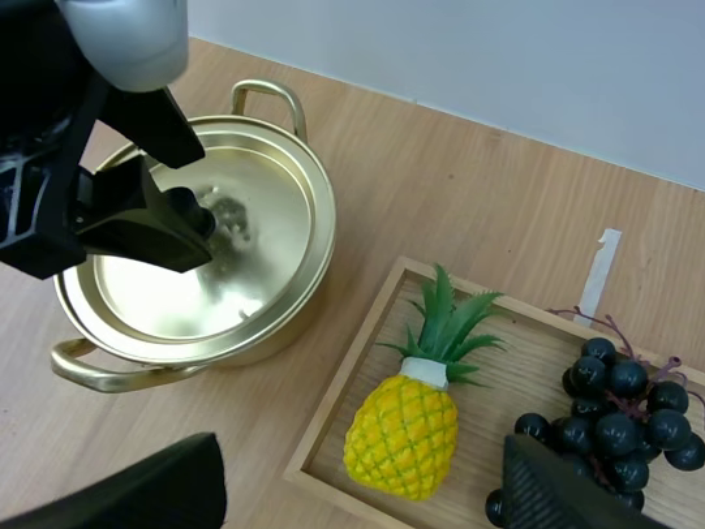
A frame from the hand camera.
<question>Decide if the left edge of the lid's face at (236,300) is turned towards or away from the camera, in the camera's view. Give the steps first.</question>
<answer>Normal (right, down, forward): x=-0.18, y=-0.47, z=-0.86
Result: Away from the camera</answer>
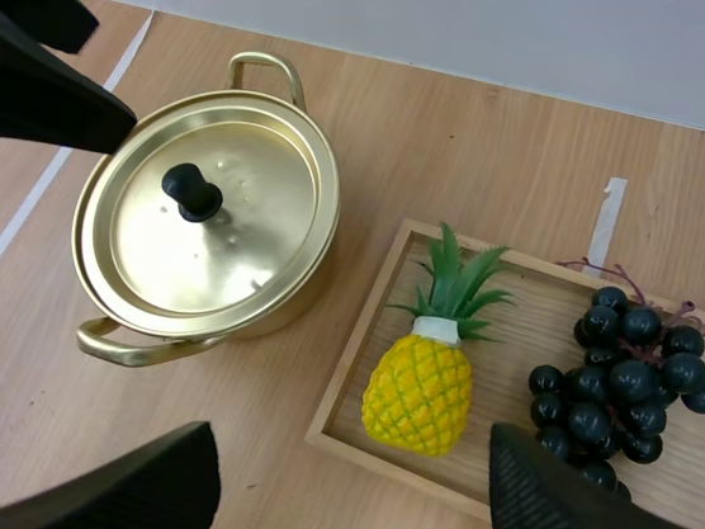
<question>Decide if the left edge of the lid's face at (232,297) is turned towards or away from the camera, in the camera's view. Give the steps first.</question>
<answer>Normal (right, down, forward): x=-0.24, y=-0.39, z=-0.89
Result: Away from the camera</answer>
